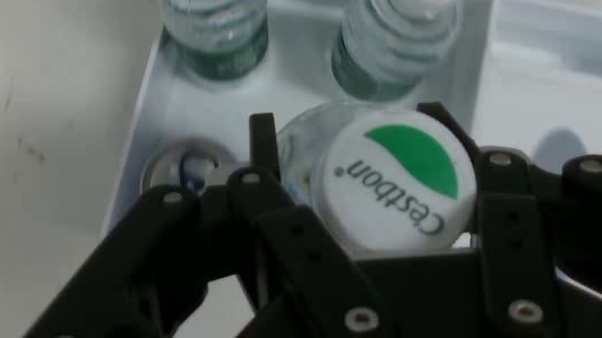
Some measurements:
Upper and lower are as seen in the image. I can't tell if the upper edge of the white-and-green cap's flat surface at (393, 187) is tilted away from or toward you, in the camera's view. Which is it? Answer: Away.
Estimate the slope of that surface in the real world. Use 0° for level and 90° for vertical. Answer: 25°.
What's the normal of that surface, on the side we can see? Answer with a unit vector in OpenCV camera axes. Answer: (-0.10, -0.51, -0.85)
